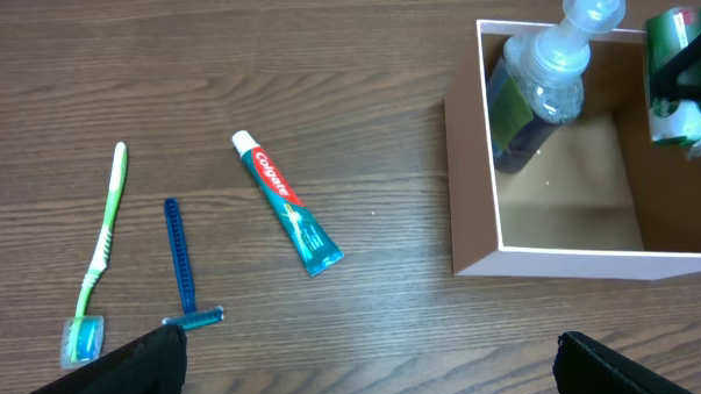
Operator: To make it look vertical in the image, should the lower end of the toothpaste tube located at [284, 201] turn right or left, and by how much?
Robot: turn it 35 deg left
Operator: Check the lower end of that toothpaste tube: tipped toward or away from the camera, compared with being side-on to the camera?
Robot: toward the camera
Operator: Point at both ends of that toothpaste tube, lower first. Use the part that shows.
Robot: [330, 266] and [236, 132]
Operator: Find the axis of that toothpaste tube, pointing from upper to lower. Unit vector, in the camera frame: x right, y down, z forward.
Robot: [0.58, 0.78, -0.22]
